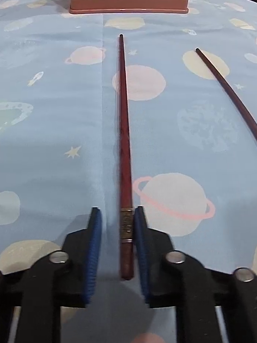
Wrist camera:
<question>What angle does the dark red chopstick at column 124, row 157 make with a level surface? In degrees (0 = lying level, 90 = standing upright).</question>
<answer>0 degrees</answer>
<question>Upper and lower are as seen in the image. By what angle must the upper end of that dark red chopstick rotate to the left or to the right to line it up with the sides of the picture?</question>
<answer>turn it to the right by 1 degree</answer>
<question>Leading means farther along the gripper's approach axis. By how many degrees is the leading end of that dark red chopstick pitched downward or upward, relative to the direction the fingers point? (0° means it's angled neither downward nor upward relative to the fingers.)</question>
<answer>upward by 42 degrees</answer>
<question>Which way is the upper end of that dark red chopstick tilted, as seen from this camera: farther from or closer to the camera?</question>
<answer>farther from the camera</answer>
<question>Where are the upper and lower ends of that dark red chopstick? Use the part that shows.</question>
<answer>column 120, row 34 and column 127, row 279</answer>
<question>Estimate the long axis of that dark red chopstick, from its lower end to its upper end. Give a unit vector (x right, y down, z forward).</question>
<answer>(-0.03, -0.88, 0.48)</answer>
